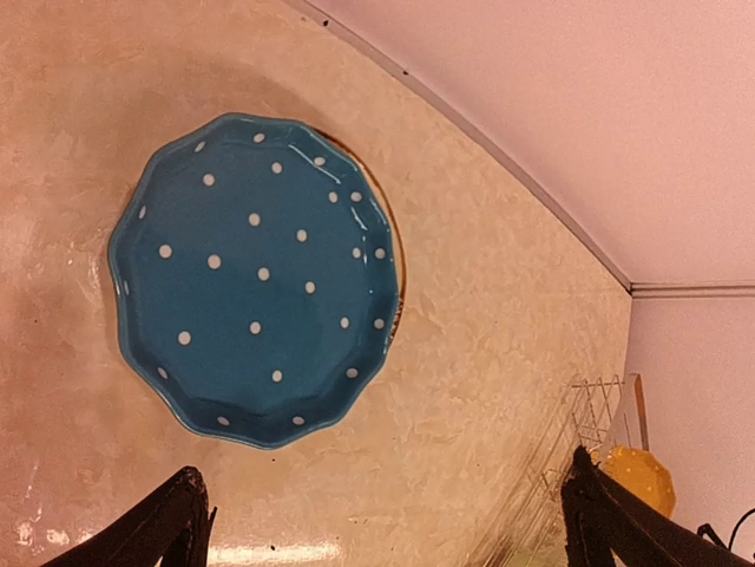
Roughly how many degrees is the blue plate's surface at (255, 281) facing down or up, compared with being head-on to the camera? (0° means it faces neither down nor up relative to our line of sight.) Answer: up by 2°
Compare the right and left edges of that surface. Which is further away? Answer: the right edge
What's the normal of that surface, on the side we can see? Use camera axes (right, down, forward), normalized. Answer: x=0.72, y=-0.03, z=-0.69
